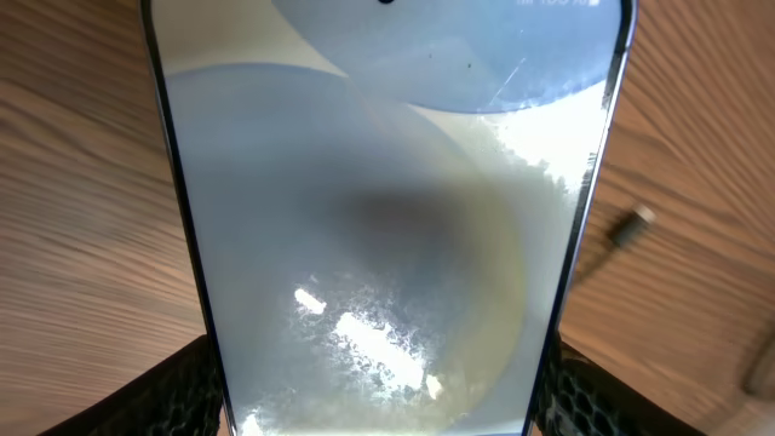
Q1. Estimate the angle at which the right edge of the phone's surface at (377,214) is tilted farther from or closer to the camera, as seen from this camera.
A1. 2° closer

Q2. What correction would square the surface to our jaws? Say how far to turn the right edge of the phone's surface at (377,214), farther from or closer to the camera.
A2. 0°

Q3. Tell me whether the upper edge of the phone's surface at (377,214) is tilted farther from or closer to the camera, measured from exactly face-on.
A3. Closer

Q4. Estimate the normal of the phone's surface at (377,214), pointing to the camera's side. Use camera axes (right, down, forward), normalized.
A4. (-0.01, 0.39, -0.92)

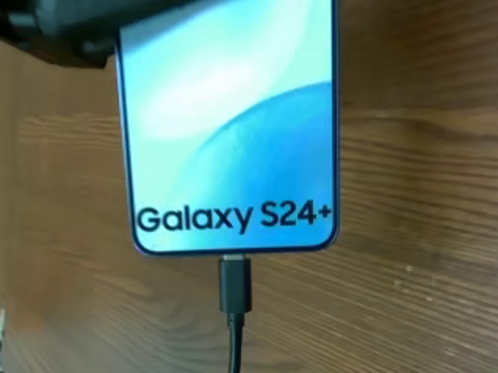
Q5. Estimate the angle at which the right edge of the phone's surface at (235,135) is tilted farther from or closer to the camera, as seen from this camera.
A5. 6° closer

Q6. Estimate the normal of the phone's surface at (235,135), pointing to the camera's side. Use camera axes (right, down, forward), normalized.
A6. (-0.07, 0.03, -1.00)

